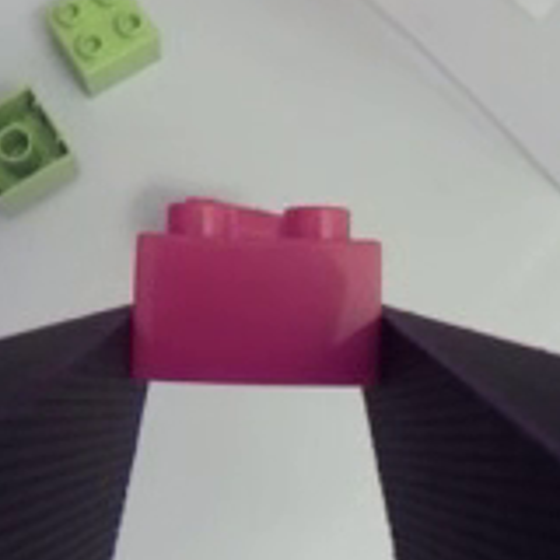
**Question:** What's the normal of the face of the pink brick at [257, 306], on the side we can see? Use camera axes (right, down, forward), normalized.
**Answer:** x=0.06, y=0.24, z=-0.97

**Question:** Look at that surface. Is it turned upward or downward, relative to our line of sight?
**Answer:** Down

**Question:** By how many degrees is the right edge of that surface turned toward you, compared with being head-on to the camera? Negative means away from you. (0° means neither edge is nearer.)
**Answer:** -2

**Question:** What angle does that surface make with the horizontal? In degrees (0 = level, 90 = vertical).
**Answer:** 26 degrees

